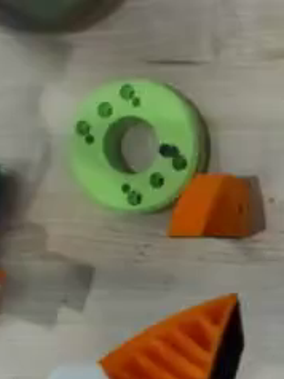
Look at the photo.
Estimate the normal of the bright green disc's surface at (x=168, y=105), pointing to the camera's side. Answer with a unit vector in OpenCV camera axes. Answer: (-0.43, -0.07, -0.90)
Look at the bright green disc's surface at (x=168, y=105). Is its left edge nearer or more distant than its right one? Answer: More distant
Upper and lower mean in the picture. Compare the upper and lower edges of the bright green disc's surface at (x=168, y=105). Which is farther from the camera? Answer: Upper
